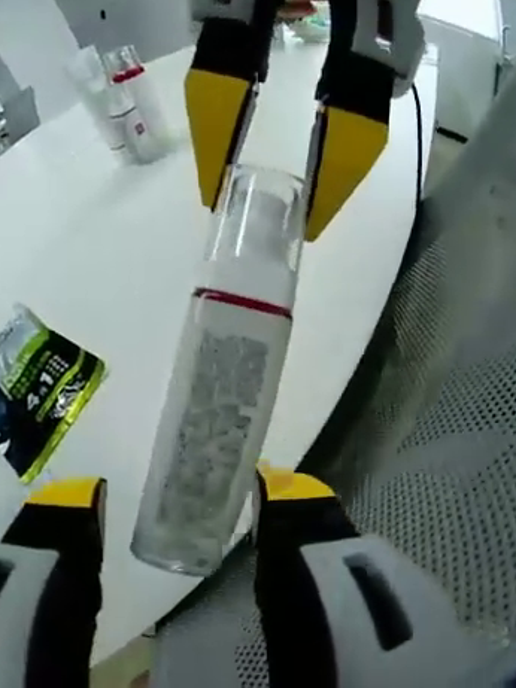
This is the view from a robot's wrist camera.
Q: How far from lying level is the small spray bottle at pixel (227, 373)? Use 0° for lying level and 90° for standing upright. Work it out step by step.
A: Ends: lower (177, 572); upper (262, 169)
Axis, upper to lower (right, down, forward): [-0.19, 0.98, -0.08]
Up: [-0.10, -0.46, -0.88]
Result: 21 deg
